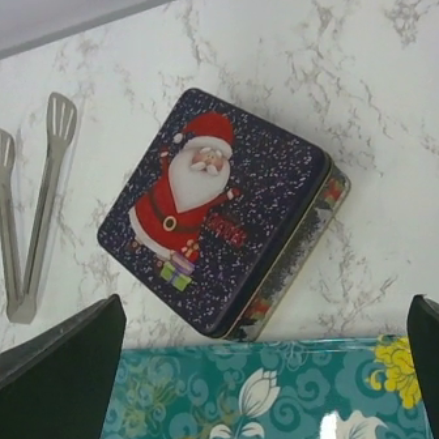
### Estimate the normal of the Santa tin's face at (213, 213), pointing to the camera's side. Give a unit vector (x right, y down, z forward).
x=-0.52, y=-0.31, z=-0.80

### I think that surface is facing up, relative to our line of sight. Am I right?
yes

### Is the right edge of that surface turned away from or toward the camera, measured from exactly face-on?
toward the camera

